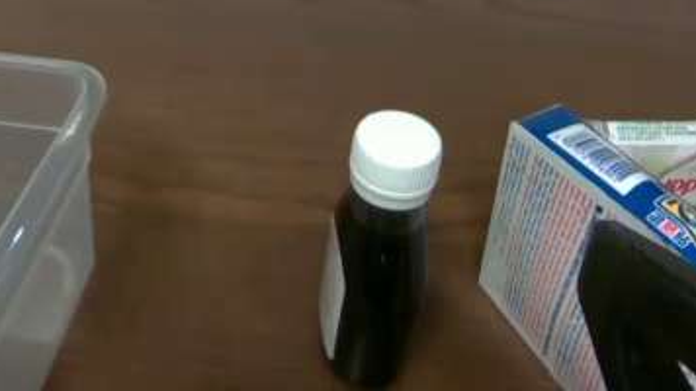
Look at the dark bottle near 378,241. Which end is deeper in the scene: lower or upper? lower
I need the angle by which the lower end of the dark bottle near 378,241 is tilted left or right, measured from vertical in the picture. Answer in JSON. {"direction": "left", "degrees": 8}
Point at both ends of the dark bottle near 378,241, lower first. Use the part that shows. 357,385 and 396,111
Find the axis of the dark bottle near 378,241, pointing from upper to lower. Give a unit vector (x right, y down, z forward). [-0.10, 0.79, 0.60]
